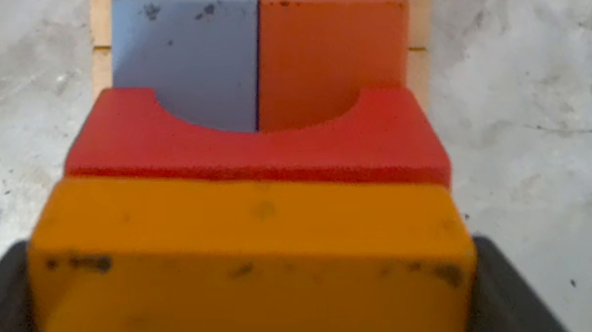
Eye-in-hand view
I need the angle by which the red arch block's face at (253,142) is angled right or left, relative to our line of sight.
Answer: right by 1°
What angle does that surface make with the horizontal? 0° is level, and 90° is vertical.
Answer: 90°
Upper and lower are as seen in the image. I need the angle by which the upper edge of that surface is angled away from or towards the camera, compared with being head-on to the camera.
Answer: away from the camera by 65°
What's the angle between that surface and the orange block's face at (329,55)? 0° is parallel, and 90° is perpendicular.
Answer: 88°
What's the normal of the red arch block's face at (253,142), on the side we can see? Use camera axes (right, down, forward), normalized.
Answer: [0.03, -0.89, -0.45]
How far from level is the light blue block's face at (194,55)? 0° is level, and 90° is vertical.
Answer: 2°
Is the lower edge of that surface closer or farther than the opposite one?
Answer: farther
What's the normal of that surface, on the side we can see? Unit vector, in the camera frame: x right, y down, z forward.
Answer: [0.06, 0.43, -0.90]
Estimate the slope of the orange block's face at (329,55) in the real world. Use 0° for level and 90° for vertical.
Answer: 3°
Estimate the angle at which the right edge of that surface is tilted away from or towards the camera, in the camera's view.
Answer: away from the camera by 7°
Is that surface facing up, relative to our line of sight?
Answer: no
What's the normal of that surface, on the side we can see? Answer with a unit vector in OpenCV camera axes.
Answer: [0.06, 0.42, -0.90]
